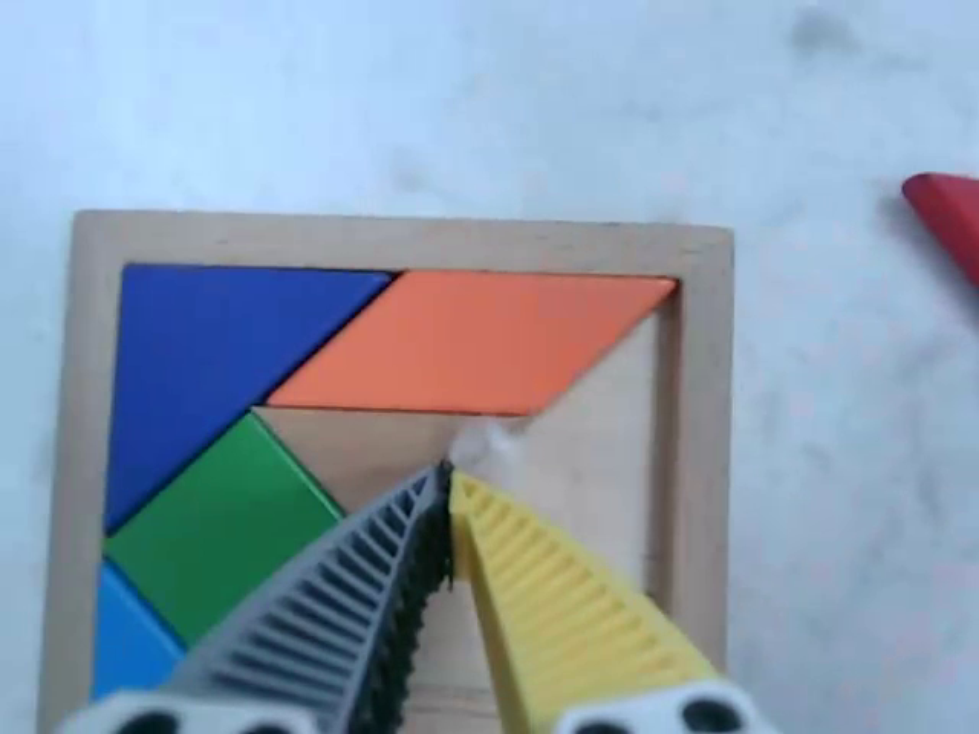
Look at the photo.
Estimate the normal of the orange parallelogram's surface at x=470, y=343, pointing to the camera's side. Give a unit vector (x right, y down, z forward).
x=0.00, y=-0.10, z=-0.99
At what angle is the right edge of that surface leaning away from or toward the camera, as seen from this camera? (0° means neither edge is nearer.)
toward by 2 degrees
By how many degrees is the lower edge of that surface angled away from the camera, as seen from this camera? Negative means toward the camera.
-8
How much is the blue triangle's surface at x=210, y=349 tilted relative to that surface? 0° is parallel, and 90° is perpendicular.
1 degree
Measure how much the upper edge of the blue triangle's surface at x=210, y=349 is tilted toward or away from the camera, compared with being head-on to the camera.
away by 6 degrees
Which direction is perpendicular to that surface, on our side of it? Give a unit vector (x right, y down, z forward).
x=-0.02, y=-0.08, z=-1.00
